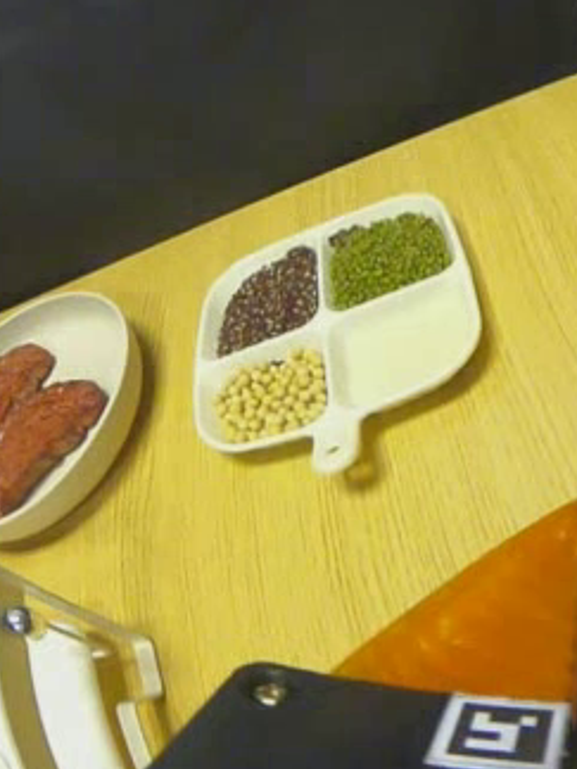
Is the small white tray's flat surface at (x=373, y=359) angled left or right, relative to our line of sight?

left

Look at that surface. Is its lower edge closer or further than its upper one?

closer

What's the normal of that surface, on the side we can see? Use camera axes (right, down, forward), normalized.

x=-0.52, y=-0.56, z=-0.64

